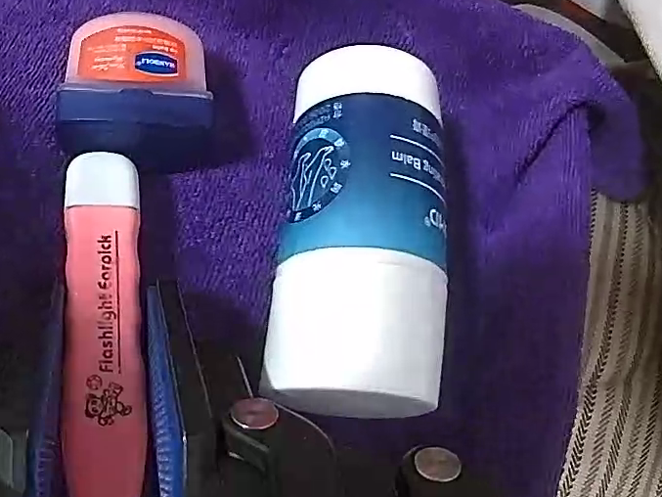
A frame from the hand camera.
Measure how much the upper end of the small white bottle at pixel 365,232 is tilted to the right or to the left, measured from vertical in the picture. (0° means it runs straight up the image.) 5 deg to the right
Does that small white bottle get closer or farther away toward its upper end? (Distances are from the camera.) farther away
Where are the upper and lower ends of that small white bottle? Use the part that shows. 373,46 and 340,416
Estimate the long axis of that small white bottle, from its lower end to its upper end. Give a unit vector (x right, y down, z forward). x=0.10, y=-0.92, z=0.37
